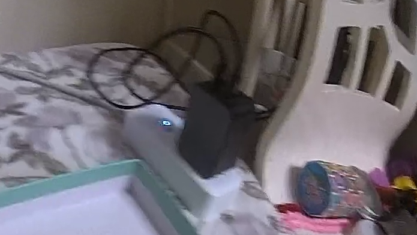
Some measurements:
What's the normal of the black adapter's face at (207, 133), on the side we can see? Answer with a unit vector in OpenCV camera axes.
[-0.59, 0.22, -0.78]
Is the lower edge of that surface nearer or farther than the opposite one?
Farther
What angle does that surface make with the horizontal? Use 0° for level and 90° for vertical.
89 degrees
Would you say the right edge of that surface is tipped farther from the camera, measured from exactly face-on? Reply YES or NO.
NO
